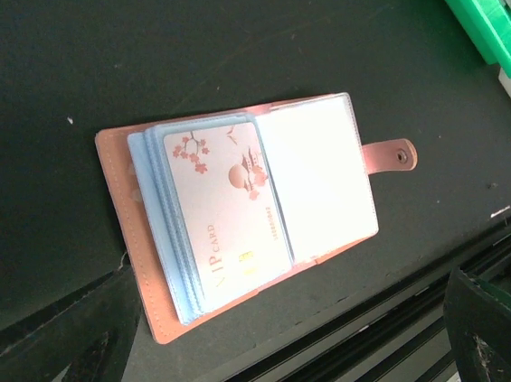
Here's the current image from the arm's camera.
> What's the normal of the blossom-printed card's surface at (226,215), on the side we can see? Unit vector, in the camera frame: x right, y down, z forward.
(0.52, -0.07, -0.85)
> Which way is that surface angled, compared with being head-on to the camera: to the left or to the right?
Right.
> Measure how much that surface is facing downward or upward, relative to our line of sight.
Up by 1°.
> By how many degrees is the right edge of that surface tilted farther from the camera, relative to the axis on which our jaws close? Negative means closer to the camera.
38
